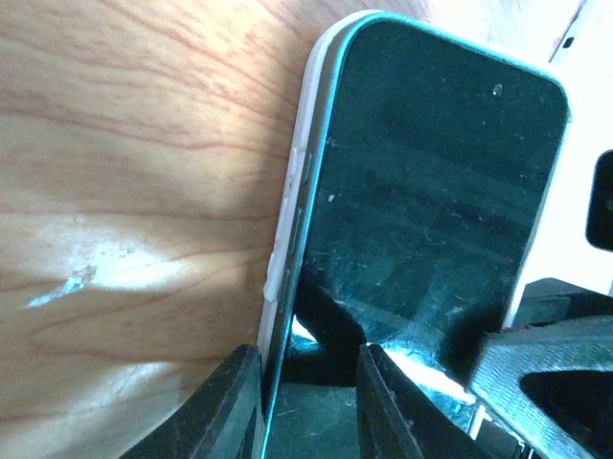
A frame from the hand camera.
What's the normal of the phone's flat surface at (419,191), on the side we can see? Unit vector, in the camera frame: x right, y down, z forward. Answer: x=0.30, y=0.22, z=-0.93
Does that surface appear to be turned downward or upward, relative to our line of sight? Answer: Downward
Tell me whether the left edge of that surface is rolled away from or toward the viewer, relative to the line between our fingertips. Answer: Toward the viewer
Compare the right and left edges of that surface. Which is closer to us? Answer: The left edge
